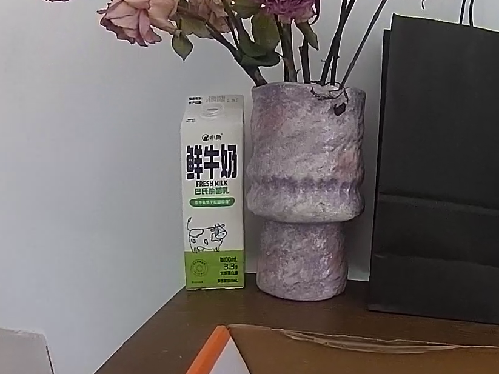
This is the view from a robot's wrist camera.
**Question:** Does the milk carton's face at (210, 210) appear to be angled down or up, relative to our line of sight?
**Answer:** down

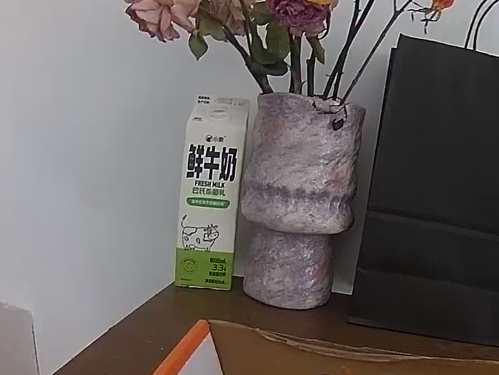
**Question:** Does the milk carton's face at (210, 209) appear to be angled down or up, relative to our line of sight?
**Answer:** down

